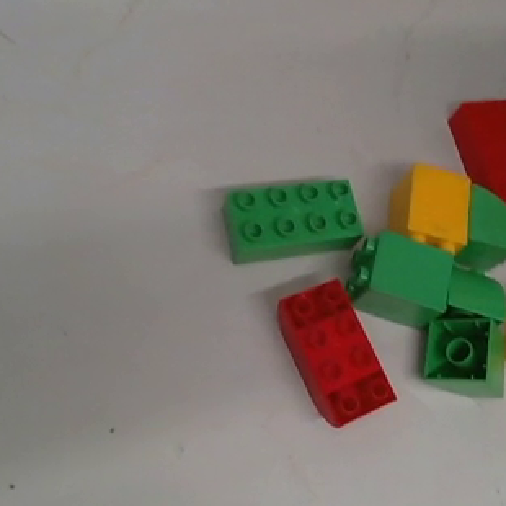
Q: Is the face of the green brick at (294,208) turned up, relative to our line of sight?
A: yes
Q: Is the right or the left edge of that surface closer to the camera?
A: the left edge
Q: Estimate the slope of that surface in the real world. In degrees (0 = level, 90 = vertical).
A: 1 degree
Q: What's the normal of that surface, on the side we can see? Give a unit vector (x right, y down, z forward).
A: [0.18, -0.38, -0.91]
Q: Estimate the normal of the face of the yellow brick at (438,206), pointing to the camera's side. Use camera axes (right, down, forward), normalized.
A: [0.16, -0.37, -0.91]
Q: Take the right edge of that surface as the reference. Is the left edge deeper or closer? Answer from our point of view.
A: closer
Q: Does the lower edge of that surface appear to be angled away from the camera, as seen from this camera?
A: no
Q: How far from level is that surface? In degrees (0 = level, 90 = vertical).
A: 1 degree
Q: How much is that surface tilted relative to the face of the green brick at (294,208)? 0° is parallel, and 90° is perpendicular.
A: 1 degree
